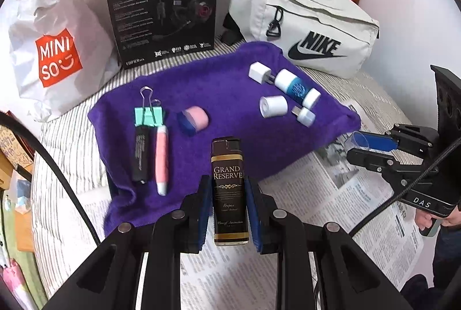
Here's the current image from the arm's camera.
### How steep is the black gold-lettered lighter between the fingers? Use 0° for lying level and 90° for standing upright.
5°.

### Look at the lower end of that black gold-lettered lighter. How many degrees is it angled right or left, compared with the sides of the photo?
Right by 3°.

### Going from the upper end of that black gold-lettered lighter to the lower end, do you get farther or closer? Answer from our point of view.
Closer.

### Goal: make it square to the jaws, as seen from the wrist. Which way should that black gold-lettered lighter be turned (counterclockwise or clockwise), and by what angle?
Turn it clockwise by 4°.

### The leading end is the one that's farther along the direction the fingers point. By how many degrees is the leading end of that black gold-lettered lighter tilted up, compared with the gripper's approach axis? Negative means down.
46

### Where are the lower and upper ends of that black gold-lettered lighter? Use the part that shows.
column 231, row 245 and column 226, row 137

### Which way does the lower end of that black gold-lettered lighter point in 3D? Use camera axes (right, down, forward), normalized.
x=0.05, y=0.92, z=-0.38

